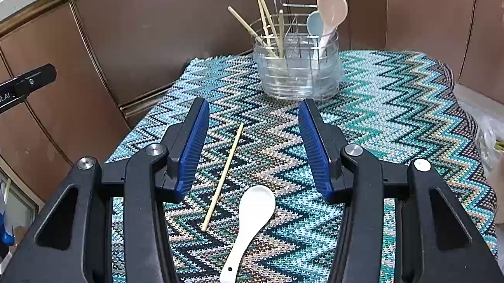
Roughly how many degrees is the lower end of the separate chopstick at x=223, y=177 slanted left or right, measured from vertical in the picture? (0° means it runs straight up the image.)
Left by 20°.

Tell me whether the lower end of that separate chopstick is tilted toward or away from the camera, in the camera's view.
Toward.

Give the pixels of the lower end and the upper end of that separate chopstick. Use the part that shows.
x=202, y=231 and x=242, y=122

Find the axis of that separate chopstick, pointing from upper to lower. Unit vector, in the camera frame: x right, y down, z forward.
x=-0.22, y=0.77, z=-0.60

